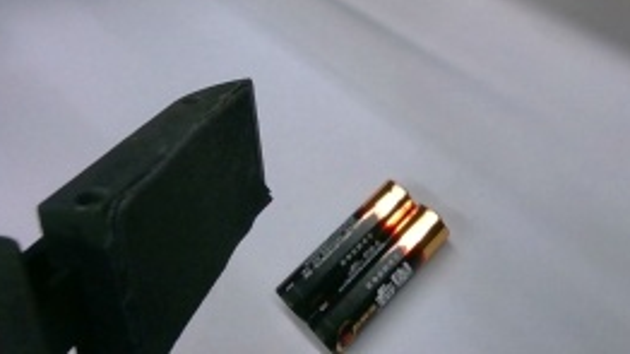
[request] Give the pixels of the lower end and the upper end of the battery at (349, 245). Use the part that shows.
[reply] (291, 308) and (402, 188)
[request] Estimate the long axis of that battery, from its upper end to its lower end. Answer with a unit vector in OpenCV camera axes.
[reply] [-0.71, 0.69, -0.15]
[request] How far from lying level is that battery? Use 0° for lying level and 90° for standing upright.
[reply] 0 degrees
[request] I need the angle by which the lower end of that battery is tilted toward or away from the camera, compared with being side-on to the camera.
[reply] 6 degrees toward the camera
